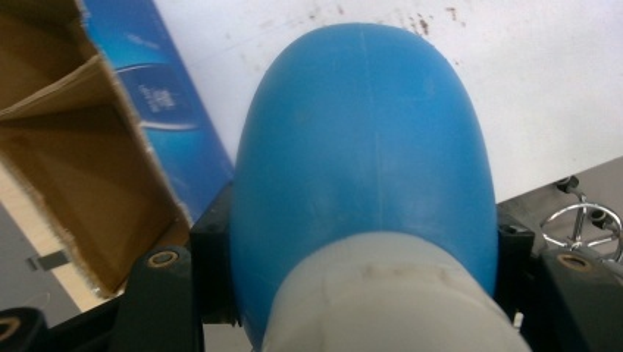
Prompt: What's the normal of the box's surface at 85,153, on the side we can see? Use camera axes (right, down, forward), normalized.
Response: [0.92, -0.39, -0.07]

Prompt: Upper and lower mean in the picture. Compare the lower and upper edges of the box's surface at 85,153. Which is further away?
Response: The upper edge

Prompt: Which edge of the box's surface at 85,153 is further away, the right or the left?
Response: The right edge

